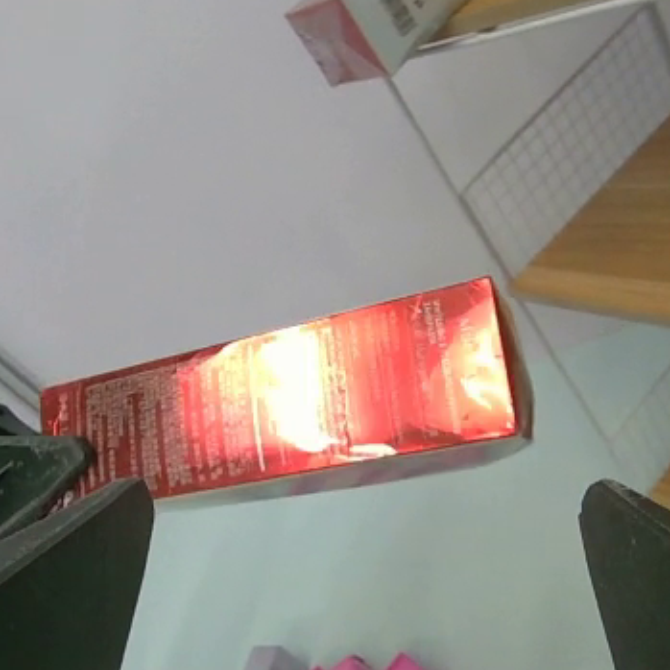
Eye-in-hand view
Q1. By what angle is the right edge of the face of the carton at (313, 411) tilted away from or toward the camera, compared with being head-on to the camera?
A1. toward the camera by 24 degrees

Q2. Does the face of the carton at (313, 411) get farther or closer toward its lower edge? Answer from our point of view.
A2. closer

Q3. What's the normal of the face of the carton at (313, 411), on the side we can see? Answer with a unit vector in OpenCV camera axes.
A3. x=-0.38, y=-0.27, z=-0.89

